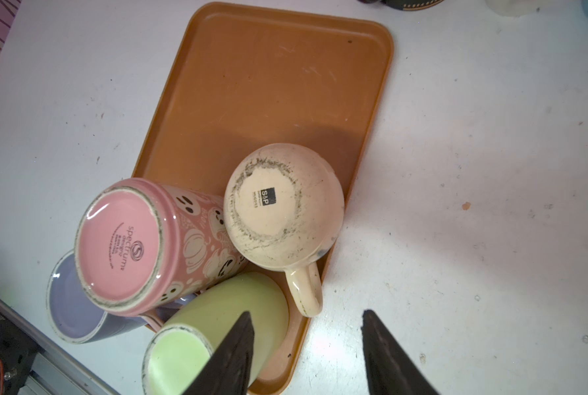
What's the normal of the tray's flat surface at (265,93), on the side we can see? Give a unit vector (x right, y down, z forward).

[-0.27, -0.13, -0.96]

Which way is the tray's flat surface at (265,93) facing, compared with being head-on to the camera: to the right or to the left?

left

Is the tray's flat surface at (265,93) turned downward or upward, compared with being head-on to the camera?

up

